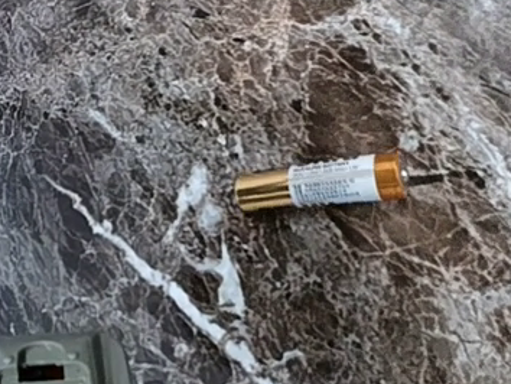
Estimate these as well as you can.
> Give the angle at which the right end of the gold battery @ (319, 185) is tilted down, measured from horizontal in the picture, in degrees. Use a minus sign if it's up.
-6
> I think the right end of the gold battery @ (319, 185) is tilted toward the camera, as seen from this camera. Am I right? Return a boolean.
true
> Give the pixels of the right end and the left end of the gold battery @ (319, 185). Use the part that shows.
(404, 177) and (235, 195)
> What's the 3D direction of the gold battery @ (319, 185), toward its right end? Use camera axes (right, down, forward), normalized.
x=0.86, y=-0.13, z=-0.50
